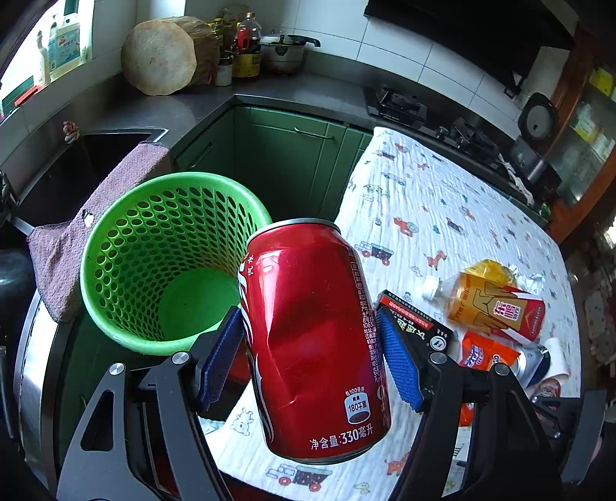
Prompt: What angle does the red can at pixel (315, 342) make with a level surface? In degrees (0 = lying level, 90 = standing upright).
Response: 12°

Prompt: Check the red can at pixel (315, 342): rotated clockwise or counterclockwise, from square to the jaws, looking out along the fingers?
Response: counterclockwise

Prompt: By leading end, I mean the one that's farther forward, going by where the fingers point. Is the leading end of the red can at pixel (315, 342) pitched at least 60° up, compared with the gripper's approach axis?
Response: no

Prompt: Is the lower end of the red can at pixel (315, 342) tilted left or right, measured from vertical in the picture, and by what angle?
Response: right by 9°

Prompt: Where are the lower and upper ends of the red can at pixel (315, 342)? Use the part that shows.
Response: (334, 463) and (298, 219)

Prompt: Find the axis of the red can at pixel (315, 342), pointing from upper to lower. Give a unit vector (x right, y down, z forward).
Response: x=0.14, y=0.91, z=-0.38

